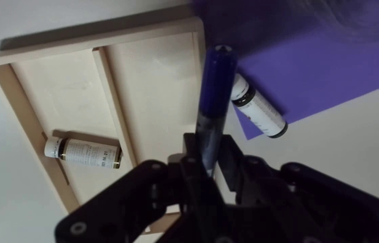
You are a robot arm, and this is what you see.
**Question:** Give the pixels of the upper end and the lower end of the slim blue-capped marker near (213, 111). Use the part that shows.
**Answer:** (223, 44) and (204, 175)

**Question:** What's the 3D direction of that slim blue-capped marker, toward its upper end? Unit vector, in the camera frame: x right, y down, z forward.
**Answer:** x=0.09, y=-0.89, z=-0.45

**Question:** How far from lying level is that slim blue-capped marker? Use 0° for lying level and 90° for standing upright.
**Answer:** 5 degrees.

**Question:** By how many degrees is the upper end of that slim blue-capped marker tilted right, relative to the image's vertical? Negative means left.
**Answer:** 8

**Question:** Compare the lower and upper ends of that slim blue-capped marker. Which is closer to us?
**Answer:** The upper end.

